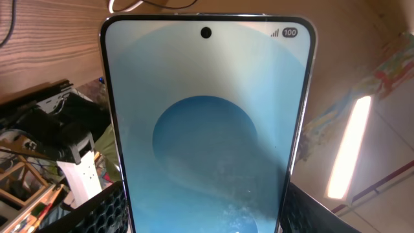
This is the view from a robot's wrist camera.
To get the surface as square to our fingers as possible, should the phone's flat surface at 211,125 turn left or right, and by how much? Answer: Turn it 1° right
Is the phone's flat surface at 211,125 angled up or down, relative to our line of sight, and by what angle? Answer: 22° down
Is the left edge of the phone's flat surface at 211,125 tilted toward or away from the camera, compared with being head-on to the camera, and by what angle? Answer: 0°
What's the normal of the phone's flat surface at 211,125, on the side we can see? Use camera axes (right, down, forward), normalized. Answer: [-0.01, 0.33, -0.94]
